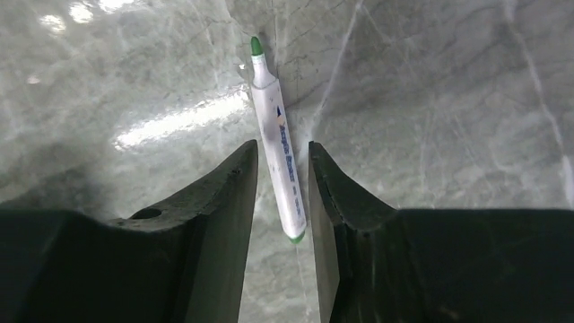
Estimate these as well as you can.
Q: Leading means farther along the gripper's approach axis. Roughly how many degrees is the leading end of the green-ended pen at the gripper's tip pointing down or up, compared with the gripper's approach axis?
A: 63 deg up.
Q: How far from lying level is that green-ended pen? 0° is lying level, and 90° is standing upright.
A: 4 deg.
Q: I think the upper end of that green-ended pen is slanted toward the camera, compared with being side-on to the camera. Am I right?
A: Yes.
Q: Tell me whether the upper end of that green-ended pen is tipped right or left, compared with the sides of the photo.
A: Left.
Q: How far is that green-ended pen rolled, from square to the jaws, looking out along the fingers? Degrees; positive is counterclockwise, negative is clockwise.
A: 11
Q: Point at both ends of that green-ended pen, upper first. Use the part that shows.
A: 254,36 and 298,242
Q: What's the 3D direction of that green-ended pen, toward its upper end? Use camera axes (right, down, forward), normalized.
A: [-0.18, -0.84, -0.51]
